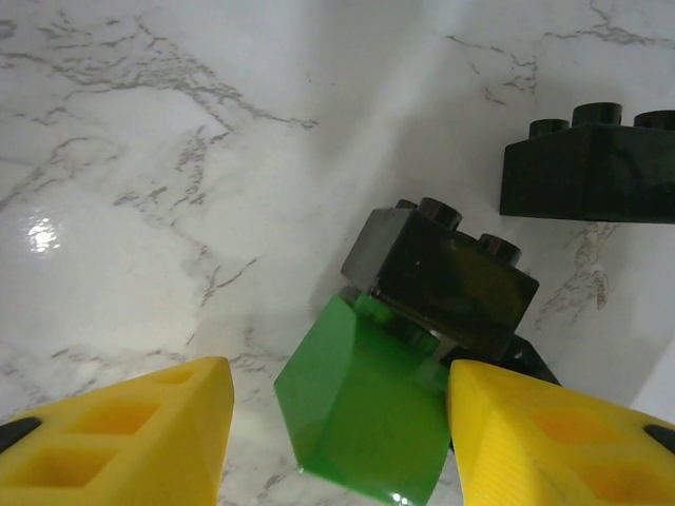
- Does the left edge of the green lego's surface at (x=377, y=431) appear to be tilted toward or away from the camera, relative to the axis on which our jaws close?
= toward
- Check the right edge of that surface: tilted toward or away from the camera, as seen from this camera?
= away
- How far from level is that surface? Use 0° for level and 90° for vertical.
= 22 degrees
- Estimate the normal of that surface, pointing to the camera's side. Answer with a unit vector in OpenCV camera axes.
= x=0.35, y=-0.20, z=-0.91
